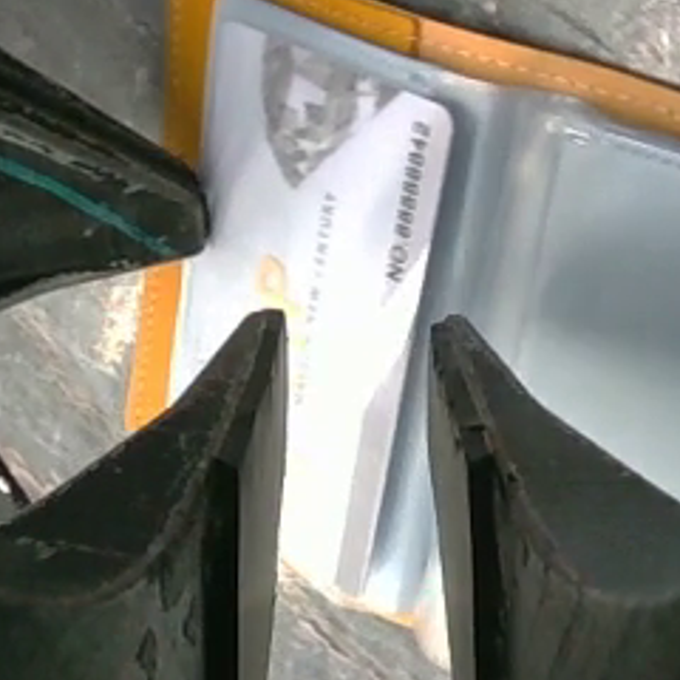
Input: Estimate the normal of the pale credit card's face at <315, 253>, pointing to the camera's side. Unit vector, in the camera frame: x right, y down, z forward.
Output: [-0.69, 0.21, -0.70]
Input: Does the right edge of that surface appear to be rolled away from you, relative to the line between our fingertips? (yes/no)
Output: No
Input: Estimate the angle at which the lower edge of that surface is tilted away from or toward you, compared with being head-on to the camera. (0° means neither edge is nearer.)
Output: 12 degrees away
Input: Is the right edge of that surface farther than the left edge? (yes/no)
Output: No
